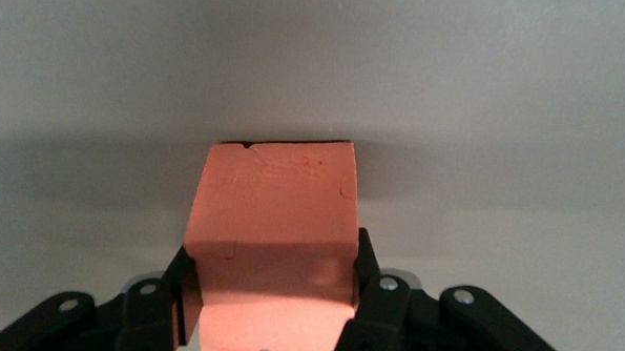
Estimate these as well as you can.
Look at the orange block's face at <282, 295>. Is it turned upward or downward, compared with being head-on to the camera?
down
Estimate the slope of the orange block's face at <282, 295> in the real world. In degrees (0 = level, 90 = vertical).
5°
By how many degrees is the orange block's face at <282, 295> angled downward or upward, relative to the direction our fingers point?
down by 12°
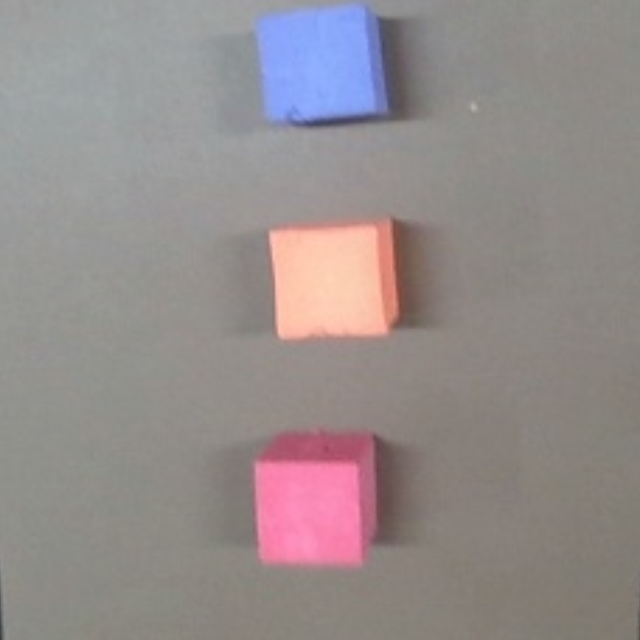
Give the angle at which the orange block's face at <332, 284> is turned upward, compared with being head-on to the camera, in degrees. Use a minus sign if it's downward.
-7
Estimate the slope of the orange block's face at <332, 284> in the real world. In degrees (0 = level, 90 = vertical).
2°
